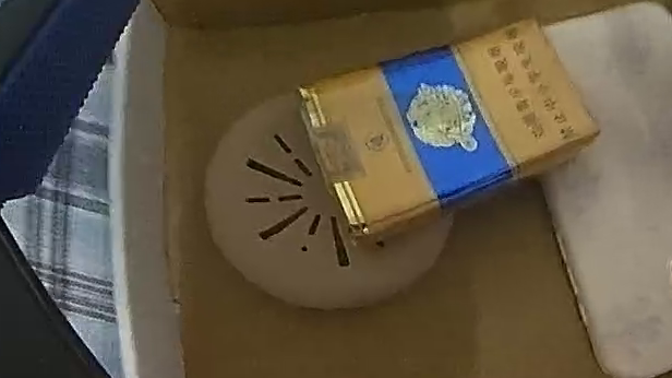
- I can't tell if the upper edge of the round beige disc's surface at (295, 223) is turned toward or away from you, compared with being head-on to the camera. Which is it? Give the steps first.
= Normal (right, down, forward): [0.02, -0.23, -0.97]
Result: away
